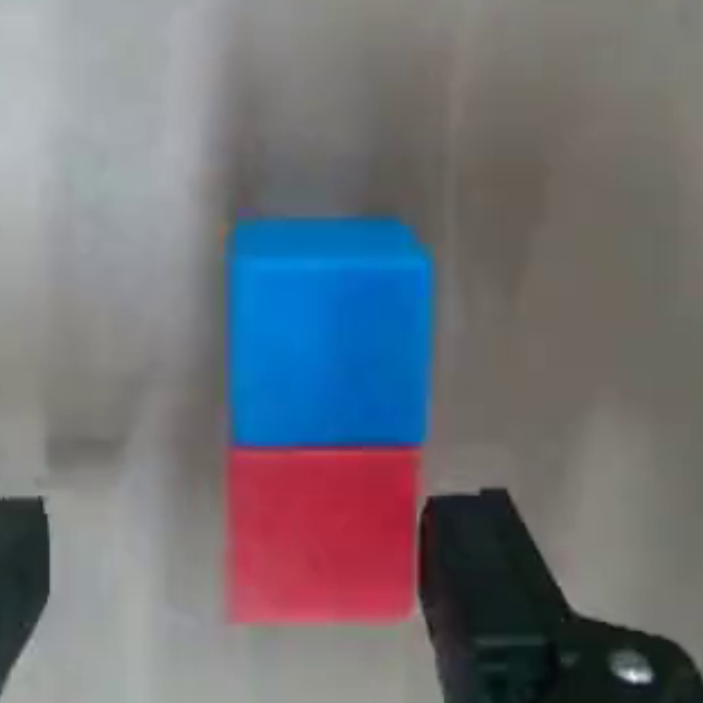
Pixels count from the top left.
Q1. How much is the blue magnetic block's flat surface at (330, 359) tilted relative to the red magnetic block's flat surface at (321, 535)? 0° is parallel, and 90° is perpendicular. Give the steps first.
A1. Normal (right, down, forward): x=0.09, y=0.26, z=-0.96
Other normal: x=0.08, y=0.29, z=-0.95
Result: 2°.

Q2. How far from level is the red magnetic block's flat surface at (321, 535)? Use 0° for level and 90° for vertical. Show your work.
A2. Normal (right, down, forward): x=0.08, y=0.29, z=-0.95
Up: x=0.10, y=0.31, z=-0.95
Result: 2°.

